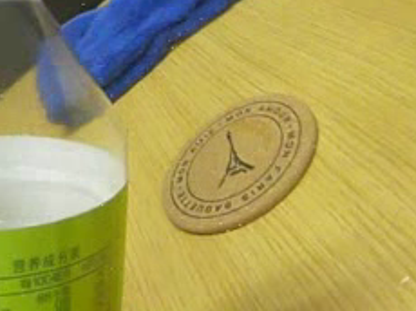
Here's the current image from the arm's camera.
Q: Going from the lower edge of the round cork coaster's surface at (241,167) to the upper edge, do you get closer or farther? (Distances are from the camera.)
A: farther
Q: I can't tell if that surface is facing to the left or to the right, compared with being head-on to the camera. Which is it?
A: left
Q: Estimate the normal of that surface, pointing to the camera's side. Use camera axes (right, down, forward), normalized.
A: x=-0.57, y=-0.63, z=-0.54
